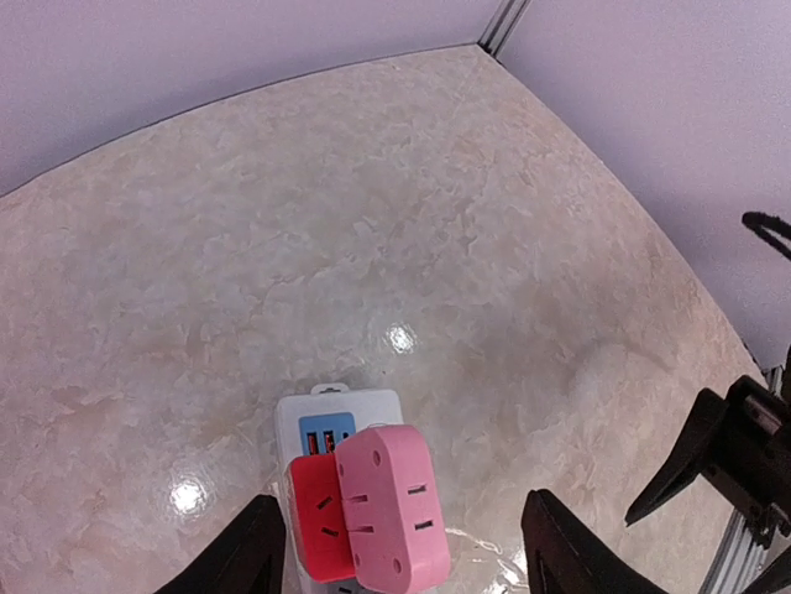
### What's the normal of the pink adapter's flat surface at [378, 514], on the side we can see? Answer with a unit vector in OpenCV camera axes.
(-0.82, -0.08, -0.57)

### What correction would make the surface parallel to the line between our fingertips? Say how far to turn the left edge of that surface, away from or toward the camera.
Turn it toward the camera by 54 deg.

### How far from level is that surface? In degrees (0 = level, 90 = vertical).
75 deg.

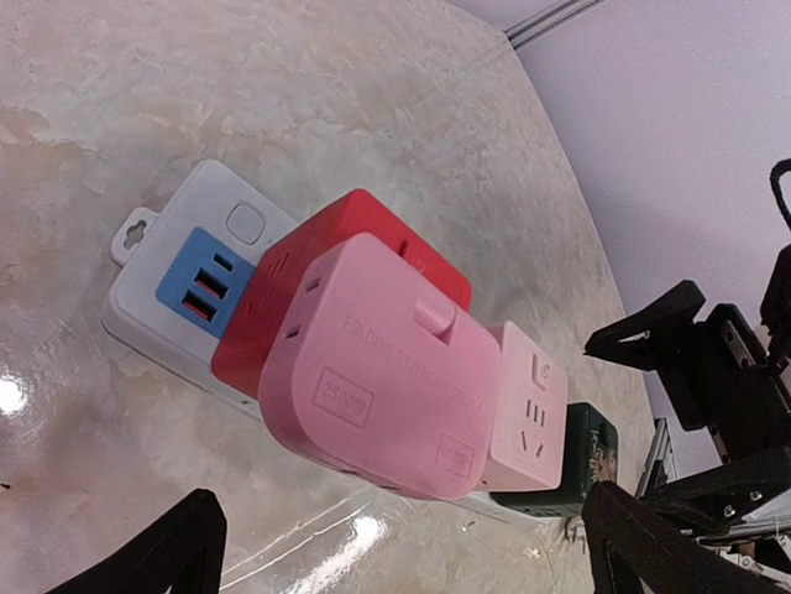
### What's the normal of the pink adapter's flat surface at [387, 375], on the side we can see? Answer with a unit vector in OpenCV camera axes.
(0.65, -0.26, -0.72)

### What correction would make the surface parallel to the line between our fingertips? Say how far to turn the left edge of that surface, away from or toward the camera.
Turn it away from the camera by 41 deg.

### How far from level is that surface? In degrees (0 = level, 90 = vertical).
3 deg.

